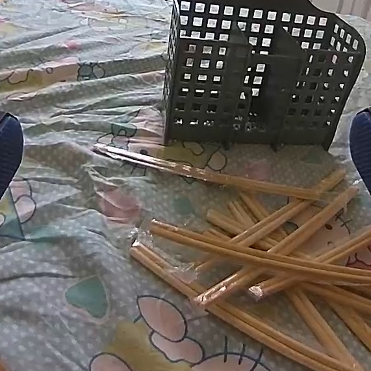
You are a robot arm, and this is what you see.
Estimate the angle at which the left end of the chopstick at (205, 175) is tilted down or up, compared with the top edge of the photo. Up by 12°
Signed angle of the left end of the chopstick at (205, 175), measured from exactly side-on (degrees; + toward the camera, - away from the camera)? -5
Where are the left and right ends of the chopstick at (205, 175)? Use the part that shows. (92, 146) and (320, 195)
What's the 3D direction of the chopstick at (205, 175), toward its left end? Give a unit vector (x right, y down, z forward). [-0.96, -0.24, 0.12]
